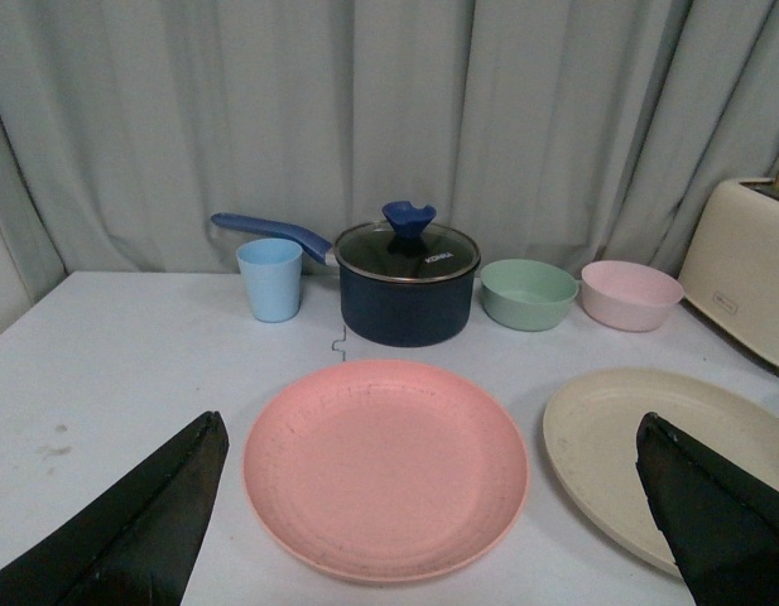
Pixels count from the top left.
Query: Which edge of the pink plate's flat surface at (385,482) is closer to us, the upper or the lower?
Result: lower
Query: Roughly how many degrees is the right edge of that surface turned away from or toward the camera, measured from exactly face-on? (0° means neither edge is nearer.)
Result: away by 2°
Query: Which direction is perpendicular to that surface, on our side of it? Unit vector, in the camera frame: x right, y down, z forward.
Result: x=0.03, y=-0.86, z=-0.51
